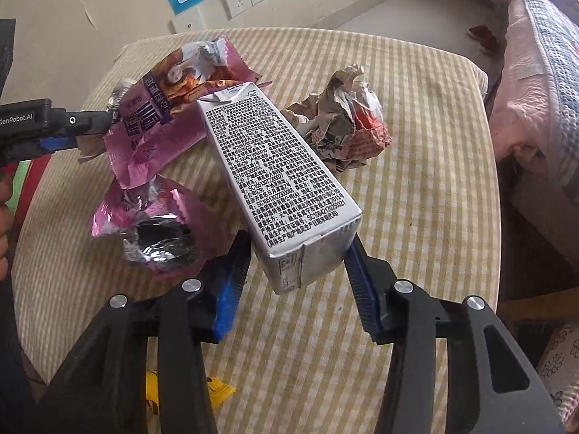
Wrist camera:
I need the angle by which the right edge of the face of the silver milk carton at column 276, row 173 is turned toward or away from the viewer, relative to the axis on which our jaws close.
toward by 1 degree
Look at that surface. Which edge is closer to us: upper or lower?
lower
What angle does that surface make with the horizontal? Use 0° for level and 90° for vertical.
12 degrees
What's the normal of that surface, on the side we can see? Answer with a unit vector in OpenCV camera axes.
x=-0.03, y=-0.48, z=-0.88
